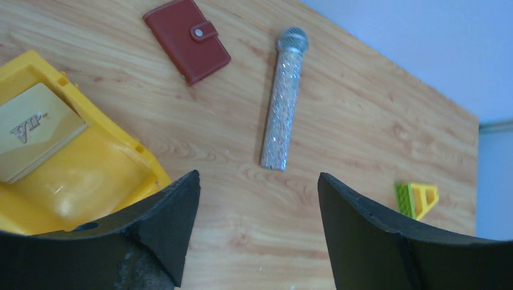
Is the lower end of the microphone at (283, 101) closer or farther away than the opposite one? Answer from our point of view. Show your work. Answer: Ends: lower (273, 169); upper (293, 26)
Axis, upper to lower (right, down, forward): [-0.15, 0.98, -0.15]
Result: Closer.
